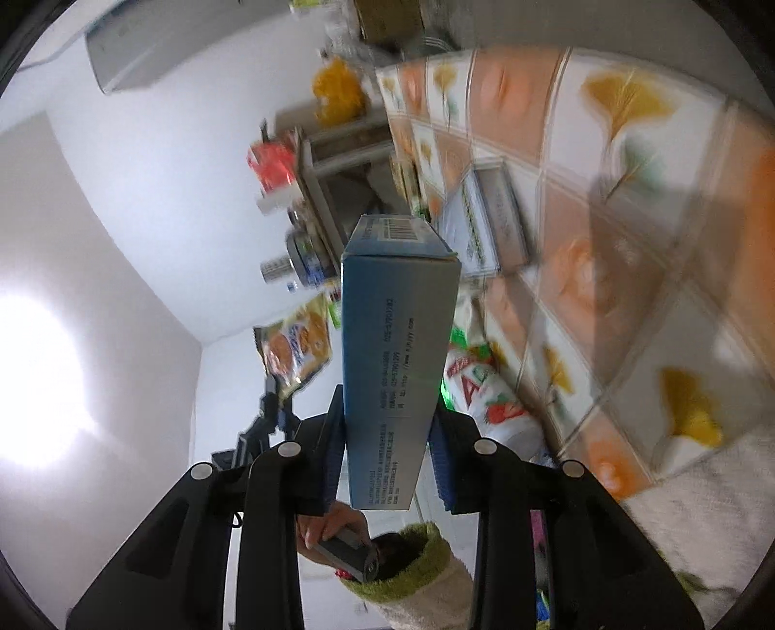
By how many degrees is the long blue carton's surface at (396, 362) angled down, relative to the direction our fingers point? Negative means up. 13
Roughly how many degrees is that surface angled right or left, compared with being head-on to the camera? 2° right
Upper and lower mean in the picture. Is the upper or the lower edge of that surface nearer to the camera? Upper
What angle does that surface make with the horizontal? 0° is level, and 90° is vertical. 84°
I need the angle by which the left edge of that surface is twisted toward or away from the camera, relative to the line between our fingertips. 0°
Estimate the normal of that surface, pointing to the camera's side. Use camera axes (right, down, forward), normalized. [0.01, 0.44, -0.90]
